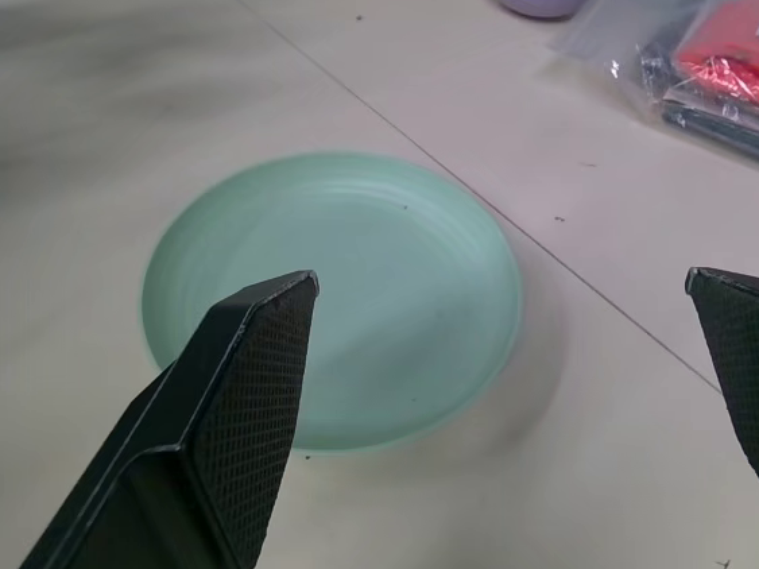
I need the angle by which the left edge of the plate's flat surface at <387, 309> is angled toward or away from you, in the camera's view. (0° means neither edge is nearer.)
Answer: toward by 4 deg
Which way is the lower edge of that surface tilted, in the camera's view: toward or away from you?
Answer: toward
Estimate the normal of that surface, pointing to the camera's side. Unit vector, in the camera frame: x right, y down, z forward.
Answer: x=0.04, y=-0.65, z=-0.76
